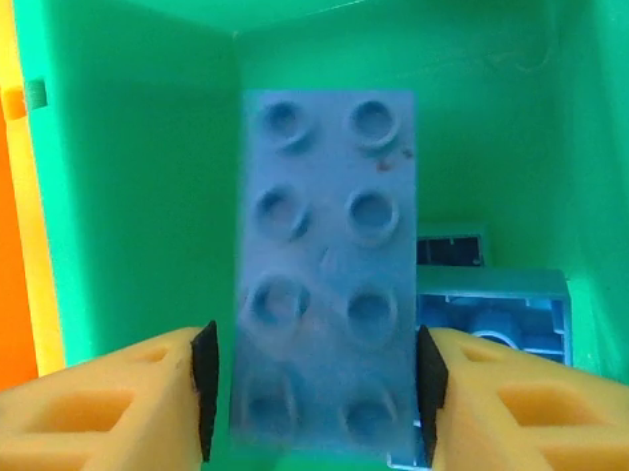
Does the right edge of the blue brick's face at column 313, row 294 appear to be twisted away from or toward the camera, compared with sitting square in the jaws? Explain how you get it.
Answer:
Normal (right, down, forward): x=-0.14, y=-0.04, z=-0.99
Line between the fingertips: x=1.00, y=0.00, z=0.01
Result: toward the camera
